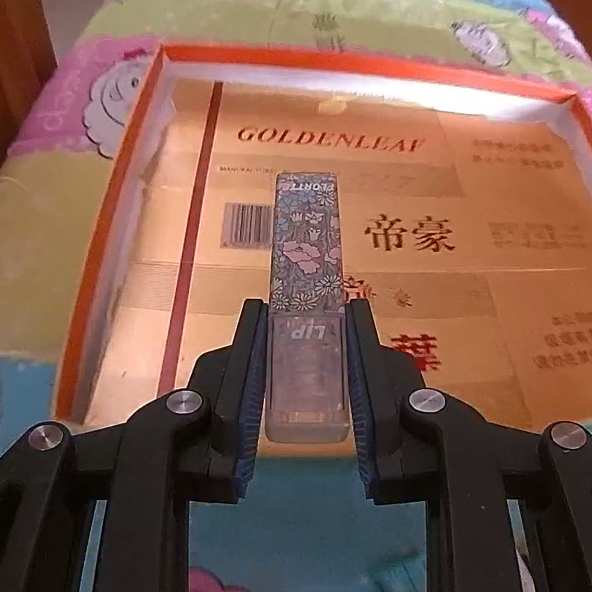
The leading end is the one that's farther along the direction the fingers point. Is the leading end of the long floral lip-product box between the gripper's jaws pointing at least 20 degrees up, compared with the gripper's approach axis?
yep
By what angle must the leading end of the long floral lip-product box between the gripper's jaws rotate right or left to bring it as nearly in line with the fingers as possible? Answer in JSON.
{"turn": "none", "degrees": 0}
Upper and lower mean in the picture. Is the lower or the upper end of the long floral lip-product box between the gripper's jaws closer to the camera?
the lower end
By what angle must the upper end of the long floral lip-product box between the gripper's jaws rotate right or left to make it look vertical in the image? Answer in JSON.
{"turn": "none", "degrees": 0}
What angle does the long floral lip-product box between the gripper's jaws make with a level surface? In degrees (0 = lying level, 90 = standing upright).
4 degrees
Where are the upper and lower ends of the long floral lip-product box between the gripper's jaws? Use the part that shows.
x=308, y=173 and x=309, y=443
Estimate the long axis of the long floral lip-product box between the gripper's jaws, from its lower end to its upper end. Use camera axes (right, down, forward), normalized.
(0.01, -0.86, 0.51)
